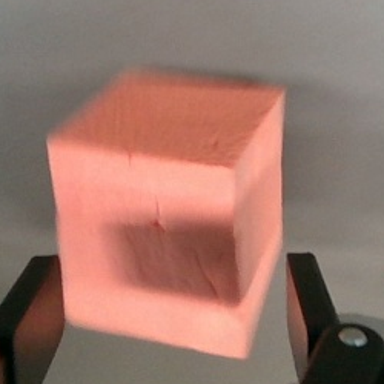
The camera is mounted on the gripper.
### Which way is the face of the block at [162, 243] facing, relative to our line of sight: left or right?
left

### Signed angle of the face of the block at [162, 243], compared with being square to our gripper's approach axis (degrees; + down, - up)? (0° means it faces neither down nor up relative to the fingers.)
8

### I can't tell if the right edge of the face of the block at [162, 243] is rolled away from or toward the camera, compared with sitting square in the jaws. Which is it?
toward

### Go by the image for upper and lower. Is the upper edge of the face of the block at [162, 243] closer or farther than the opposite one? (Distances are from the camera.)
closer

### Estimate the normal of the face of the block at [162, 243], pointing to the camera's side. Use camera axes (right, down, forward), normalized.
(-0.21, 0.44, -0.87)

